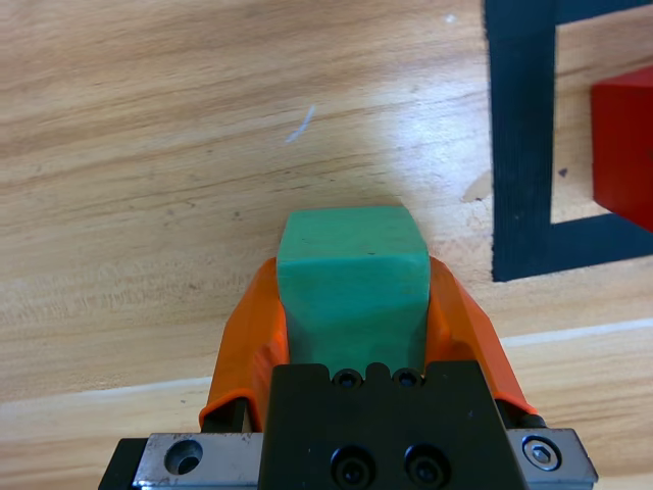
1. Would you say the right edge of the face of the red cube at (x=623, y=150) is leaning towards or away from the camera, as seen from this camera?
towards
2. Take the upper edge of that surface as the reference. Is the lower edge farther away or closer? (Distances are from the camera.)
farther away
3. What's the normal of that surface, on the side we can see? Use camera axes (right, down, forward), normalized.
[-0.96, 0.23, 0.16]
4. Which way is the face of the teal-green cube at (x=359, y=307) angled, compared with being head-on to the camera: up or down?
down
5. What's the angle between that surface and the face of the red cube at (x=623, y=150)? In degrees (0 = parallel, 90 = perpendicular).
88 degrees
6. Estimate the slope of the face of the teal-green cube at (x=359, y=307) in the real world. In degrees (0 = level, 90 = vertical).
1 degree
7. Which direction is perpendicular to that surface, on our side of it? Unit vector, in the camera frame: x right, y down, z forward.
[-0.02, 0.41, -0.91]
